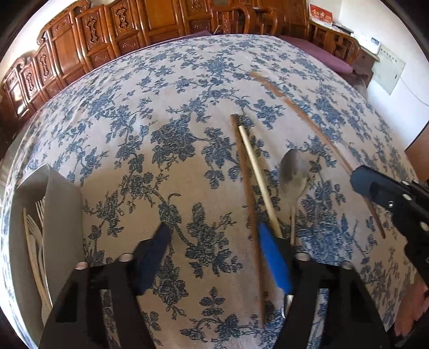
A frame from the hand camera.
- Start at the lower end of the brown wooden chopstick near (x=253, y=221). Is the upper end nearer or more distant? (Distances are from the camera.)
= more distant
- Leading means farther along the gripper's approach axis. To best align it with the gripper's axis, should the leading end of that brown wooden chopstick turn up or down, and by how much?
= turn it 48 deg down
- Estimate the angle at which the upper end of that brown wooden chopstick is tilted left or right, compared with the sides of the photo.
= 8 deg left
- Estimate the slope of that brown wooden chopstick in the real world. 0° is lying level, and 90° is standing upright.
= 0 deg
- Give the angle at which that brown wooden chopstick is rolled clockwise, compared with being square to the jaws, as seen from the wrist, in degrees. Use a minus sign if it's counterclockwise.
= -5
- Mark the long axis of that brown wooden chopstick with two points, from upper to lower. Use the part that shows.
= (x=233, y=114) and (x=262, y=328)
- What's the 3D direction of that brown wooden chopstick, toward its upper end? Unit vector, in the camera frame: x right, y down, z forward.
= x=-0.07, y=-0.87, z=0.49
